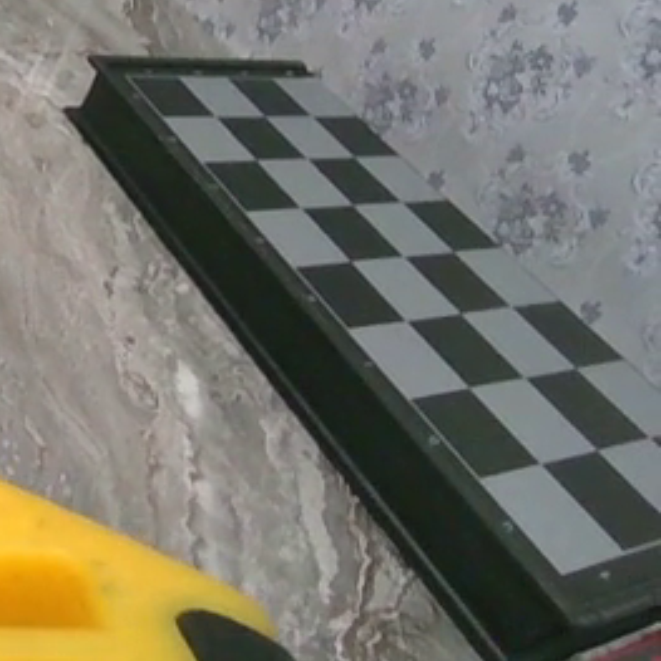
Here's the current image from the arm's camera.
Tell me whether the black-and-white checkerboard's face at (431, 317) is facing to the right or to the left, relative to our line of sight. right
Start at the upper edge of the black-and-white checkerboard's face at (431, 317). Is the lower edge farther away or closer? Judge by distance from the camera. closer
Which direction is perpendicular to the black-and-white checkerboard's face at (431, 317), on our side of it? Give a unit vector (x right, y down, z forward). x=0.50, y=-0.67, z=-0.54
